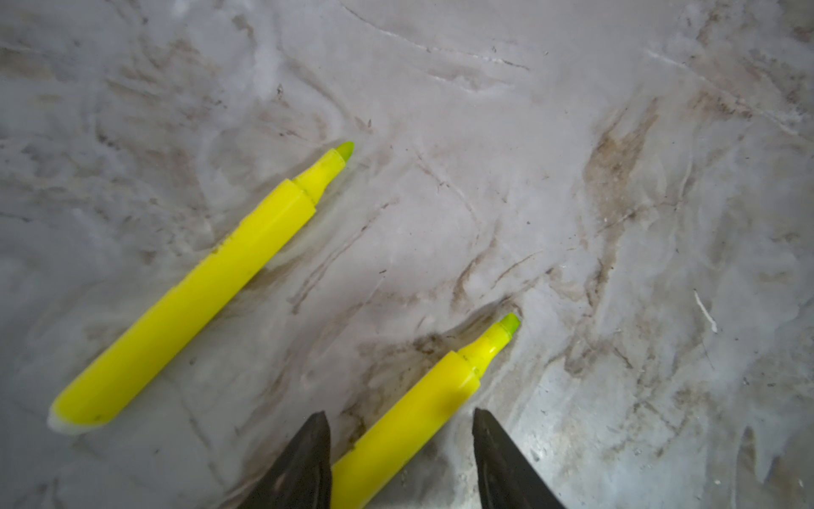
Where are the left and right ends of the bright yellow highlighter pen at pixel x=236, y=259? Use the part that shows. x=62, y=434 and x=352, y=143
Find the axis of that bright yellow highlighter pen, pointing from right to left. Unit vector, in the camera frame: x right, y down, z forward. (-0.67, 0.71, -0.22)
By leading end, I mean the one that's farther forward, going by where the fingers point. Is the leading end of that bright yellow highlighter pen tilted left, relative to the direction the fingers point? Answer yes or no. no
